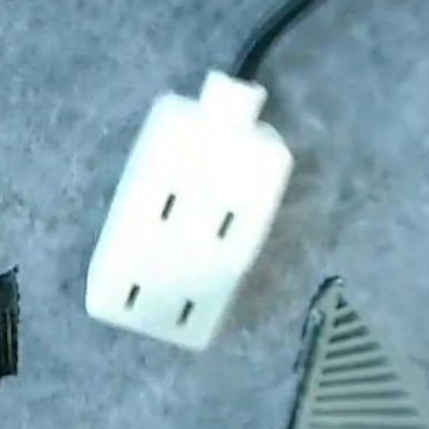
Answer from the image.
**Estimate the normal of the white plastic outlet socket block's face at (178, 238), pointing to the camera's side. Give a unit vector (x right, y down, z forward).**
[0.04, 0.34, -0.94]

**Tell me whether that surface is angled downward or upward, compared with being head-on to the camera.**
Down

